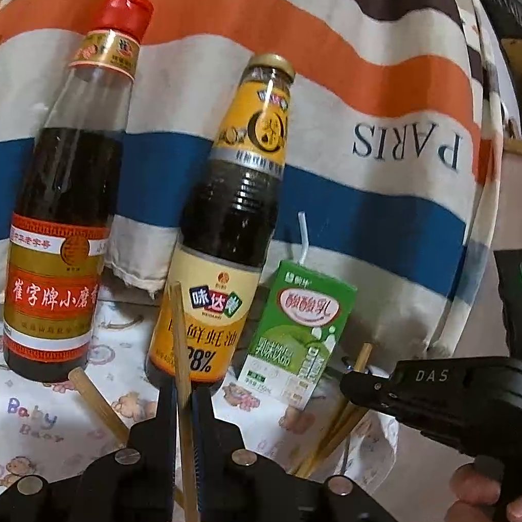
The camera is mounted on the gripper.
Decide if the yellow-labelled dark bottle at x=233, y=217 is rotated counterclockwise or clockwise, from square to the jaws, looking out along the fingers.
CW

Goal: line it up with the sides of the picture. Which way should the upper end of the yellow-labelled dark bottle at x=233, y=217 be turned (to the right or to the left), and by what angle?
turn it left by 13 deg

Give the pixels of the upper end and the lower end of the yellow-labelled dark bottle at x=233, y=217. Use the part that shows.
x=266, y=52 and x=193, y=384

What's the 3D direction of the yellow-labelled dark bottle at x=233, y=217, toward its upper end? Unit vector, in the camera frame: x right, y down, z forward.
[0.25, -0.97, -0.05]

